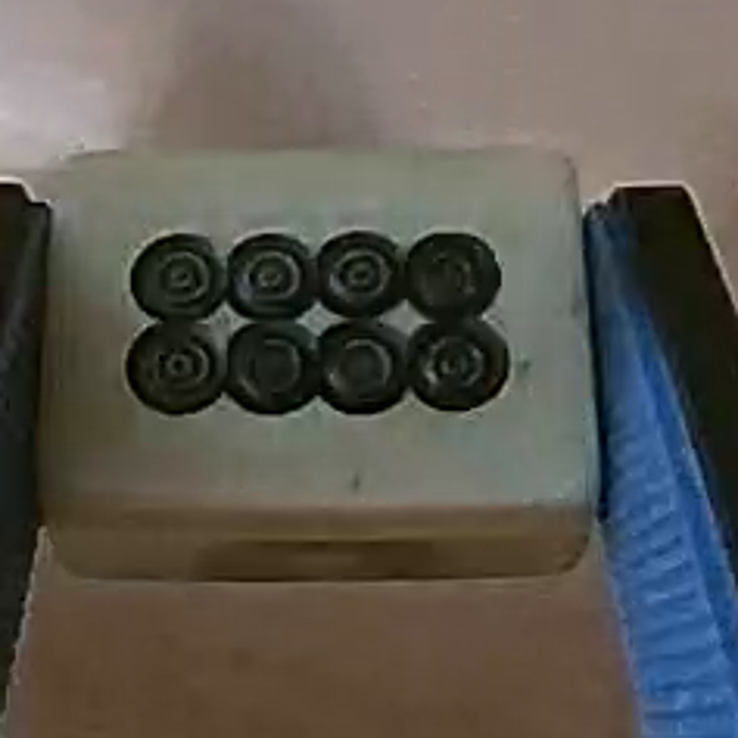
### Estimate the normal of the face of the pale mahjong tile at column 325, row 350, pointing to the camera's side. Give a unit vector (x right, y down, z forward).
(0.03, -0.35, -0.94)

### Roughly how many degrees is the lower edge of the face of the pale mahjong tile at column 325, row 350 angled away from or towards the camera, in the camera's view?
Towards by 21°

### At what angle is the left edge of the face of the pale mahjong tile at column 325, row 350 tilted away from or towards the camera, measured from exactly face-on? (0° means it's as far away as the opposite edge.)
Towards by 1°

